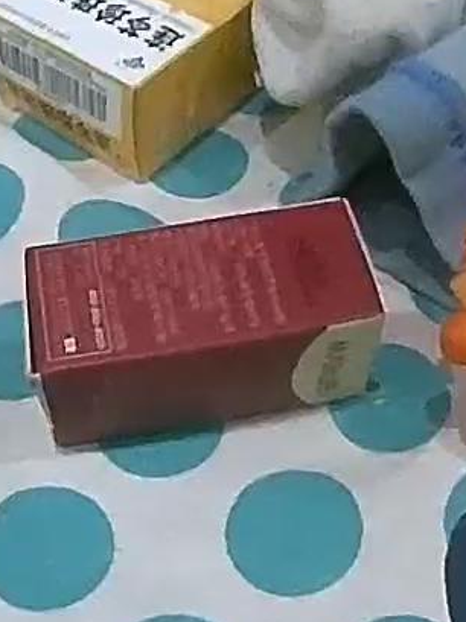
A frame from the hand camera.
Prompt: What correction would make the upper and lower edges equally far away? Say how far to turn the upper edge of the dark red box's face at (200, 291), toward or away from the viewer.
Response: turn it toward the viewer by 33°

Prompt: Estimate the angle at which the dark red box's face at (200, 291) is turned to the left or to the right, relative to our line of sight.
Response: to the right by 1°

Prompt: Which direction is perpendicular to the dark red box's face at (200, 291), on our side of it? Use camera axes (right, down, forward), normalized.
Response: x=0.04, y=-0.52, z=-0.85

